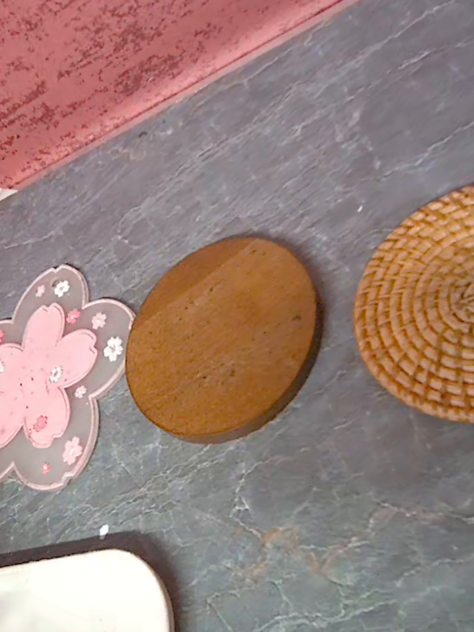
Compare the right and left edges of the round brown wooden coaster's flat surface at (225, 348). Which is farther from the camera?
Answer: Left.
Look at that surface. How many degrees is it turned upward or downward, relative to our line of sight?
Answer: 29 deg up.
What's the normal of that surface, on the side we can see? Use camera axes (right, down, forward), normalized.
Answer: (-0.39, -0.48, -0.79)
